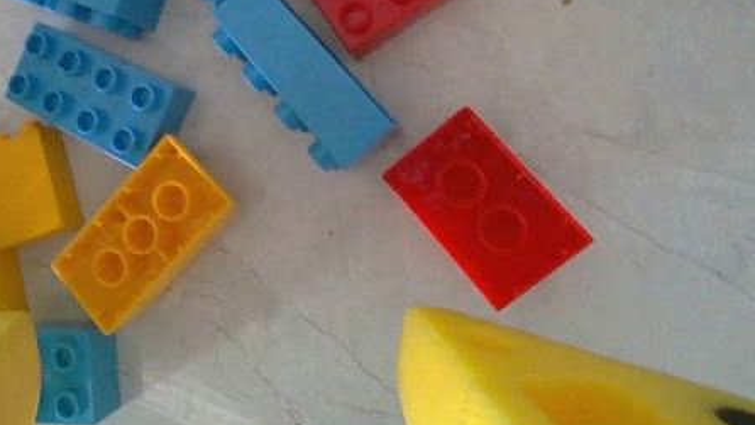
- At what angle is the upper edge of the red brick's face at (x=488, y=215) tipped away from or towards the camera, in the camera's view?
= towards by 5 deg
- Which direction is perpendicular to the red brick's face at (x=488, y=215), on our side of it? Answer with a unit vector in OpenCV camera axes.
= (-0.11, 0.08, -0.99)
